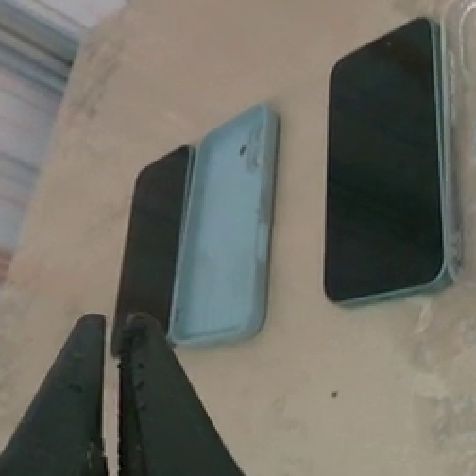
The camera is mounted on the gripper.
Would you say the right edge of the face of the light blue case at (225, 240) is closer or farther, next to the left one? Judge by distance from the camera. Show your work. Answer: Normal (right, down, forward): (-0.74, -0.33, -0.58)
Result: closer
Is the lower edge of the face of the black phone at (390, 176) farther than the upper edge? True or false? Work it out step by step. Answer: Normal (right, down, forward): (-0.75, -0.33, -0.57)
Result: false
